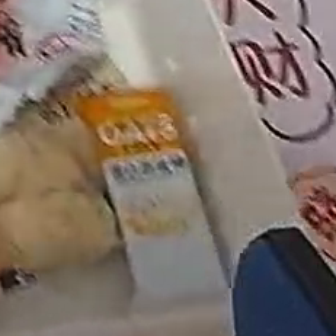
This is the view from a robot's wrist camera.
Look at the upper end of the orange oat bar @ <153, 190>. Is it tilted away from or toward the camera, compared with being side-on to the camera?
away
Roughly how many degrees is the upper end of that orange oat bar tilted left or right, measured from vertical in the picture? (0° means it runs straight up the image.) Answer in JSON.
{"direction": "left", "degrees": 15}
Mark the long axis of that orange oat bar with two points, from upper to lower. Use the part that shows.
<123, 81> and <181, 299>
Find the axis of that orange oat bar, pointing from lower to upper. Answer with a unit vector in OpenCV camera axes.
(-0.26, -0.89, 0.38)
